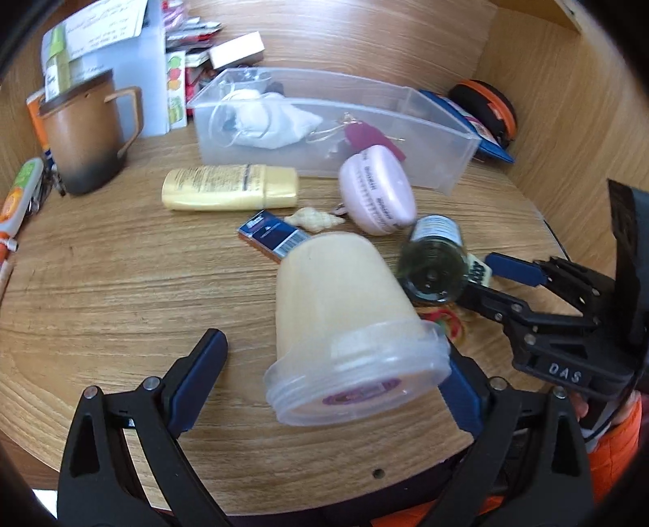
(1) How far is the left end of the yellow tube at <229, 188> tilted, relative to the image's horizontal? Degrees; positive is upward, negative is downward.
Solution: -2
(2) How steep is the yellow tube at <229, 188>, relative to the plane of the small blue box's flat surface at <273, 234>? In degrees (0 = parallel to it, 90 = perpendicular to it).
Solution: 1 degree.
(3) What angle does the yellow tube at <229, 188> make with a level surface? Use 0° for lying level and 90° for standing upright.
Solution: 0 degrees.
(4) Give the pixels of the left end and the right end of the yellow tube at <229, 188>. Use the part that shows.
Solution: <161, 193> and <299, 187>
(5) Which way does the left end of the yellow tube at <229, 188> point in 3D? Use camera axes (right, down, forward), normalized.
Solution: x=-0.97, y=0.03, z=-0.23
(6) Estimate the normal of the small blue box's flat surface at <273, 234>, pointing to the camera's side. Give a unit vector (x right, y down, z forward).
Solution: x=0.18, y=-0.59, z=-0.78
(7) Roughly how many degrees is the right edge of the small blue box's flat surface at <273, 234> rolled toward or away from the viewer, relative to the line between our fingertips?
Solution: Away by 10 degrees.
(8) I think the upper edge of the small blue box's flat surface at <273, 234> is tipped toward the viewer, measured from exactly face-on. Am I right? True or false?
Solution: False.
